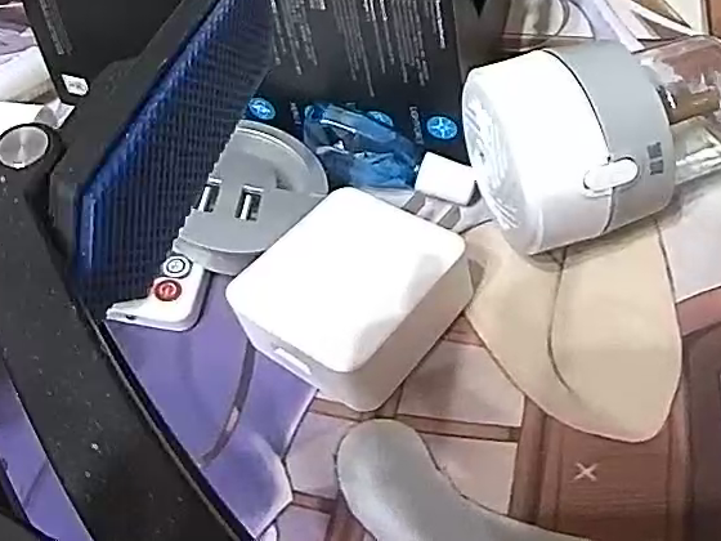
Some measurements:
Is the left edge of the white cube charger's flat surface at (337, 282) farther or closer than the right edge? farther
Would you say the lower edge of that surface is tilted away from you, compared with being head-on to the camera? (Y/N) N
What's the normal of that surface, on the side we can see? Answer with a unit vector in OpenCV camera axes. x=-0.14, y=-0.60, z=-0.79
